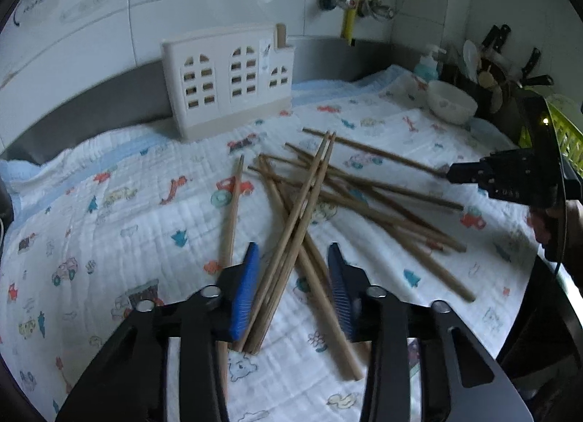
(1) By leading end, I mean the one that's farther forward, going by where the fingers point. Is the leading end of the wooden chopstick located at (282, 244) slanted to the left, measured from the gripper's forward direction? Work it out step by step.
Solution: Ends: upper (326, 136); lower (236, 350)
Axis, lower to upper (right, down, forward): (0.34, -0.78, 0.52)
Fingers: (0.00, -0.34, 0.94)
Result: nope
